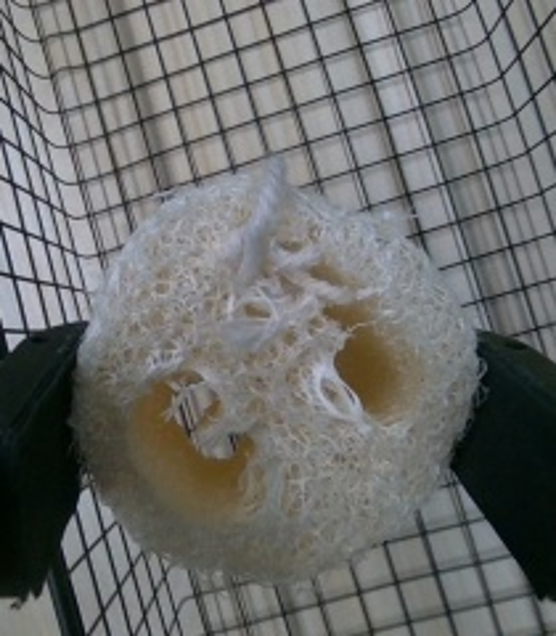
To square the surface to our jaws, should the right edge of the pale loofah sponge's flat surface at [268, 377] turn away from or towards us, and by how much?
turn it away from us by 2 deg
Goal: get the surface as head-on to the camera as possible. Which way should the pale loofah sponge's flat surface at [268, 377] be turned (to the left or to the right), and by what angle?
turn it to the left by 4 deg
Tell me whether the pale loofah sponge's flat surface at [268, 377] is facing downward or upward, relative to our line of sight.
downward
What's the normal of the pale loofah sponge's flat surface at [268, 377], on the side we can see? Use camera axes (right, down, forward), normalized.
x=0.09, y=0.17, z=-0.98
